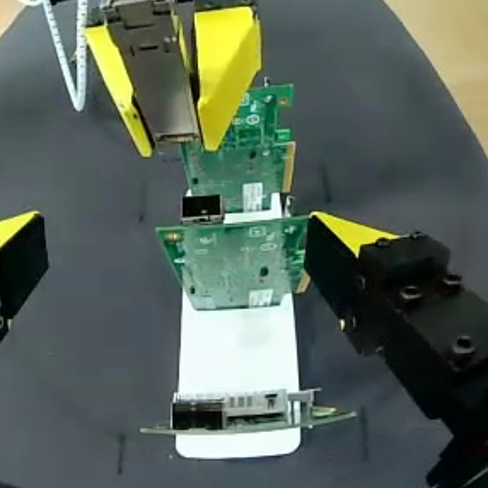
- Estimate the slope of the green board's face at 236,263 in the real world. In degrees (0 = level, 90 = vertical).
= 89 degrees
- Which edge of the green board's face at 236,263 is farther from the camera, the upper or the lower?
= lower
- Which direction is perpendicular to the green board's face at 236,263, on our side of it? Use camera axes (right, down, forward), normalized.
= (0.08, 0.90, -0.43)
